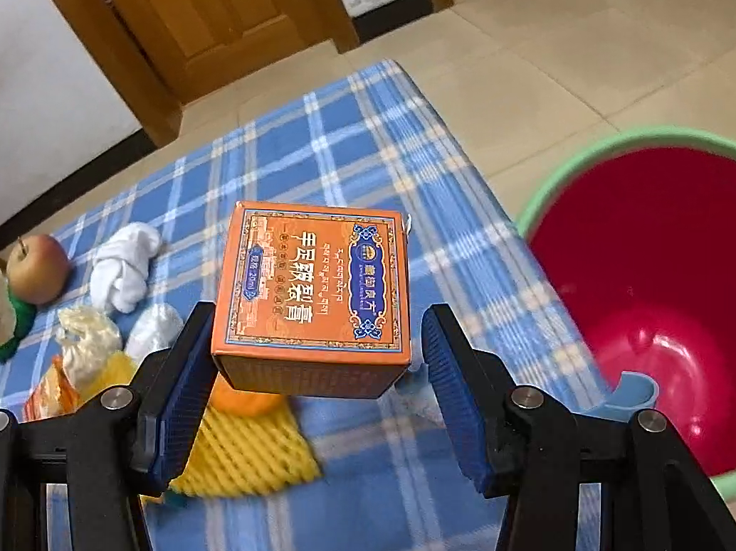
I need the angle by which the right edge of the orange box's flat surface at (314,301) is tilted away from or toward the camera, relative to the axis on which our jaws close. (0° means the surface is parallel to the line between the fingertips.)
Away by 2°
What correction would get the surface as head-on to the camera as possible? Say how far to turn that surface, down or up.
Turn it down by 20°
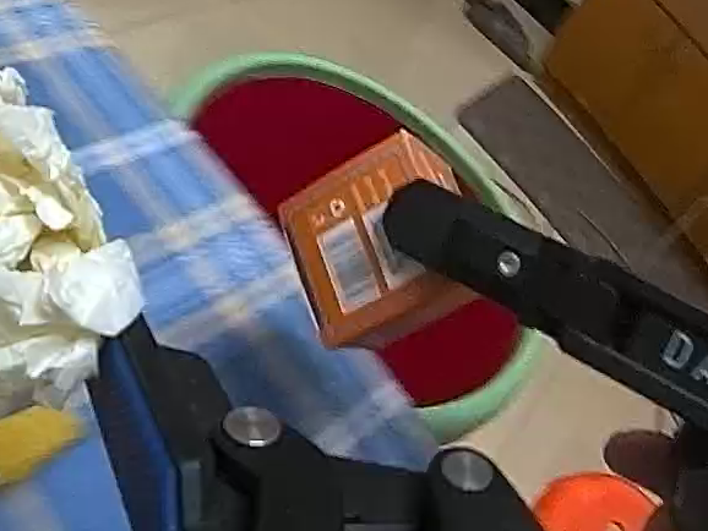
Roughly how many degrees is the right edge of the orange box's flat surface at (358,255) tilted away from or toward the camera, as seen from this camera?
Toward by 16°
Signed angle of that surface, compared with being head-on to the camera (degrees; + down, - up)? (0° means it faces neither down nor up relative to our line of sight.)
-7
